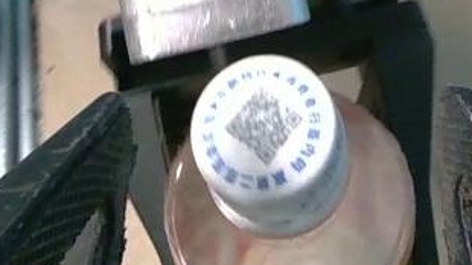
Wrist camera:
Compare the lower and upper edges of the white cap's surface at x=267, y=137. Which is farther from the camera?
Upper.
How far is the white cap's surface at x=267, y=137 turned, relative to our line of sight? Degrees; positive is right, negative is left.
-3
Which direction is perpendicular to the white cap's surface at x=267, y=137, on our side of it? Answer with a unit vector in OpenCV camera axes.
x=-0.09, y=-0.21, z=-0.97
